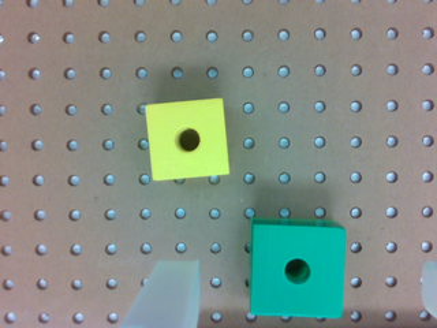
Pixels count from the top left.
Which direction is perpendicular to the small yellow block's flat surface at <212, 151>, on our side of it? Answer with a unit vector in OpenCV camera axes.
(0.01, 0.05, -1.00)
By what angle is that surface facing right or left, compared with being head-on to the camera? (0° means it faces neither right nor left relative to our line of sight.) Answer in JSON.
{"direction": "none", "degrees": 0}
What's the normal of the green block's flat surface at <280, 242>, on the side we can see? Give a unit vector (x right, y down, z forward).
(-0.01, 0.06, -1.00)
